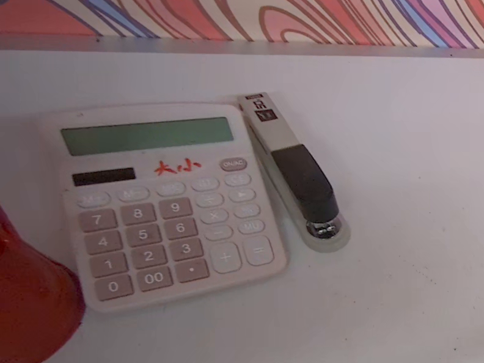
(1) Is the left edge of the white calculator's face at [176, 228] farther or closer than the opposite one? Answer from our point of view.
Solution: Farther.
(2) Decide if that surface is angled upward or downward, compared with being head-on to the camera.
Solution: Up.
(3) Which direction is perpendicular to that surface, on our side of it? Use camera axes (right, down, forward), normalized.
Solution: x=-0.20, y=-0.47, z=-0.86
